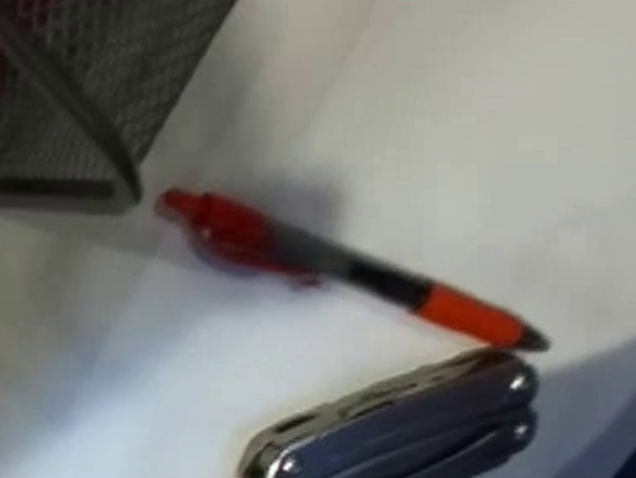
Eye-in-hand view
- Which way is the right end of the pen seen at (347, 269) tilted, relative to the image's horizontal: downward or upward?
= down
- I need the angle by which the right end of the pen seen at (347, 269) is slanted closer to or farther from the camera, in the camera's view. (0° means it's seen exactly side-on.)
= farther by 40 deg
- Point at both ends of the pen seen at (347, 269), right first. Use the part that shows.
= (549, 342) and (159, 202)
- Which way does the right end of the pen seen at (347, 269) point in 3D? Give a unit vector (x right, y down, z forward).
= (0.73, 0.30, 0.61)
